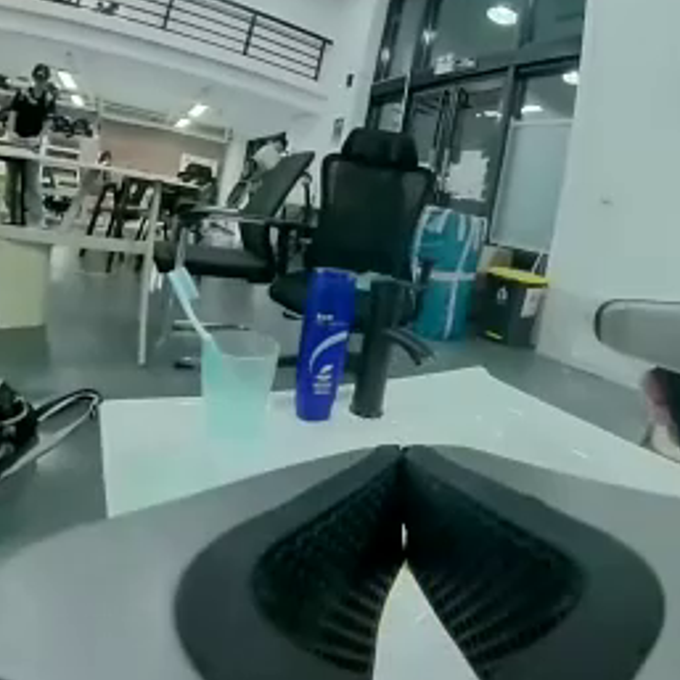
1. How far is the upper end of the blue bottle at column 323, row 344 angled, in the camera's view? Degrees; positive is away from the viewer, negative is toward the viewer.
-18
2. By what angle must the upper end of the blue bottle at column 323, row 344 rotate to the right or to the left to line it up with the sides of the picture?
turn it to the left by 9°
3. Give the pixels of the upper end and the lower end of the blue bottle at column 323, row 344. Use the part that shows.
column 335, row 270 and column 312, row 420
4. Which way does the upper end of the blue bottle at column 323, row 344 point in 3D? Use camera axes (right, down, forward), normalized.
[0.15, -0.95, -0.28]
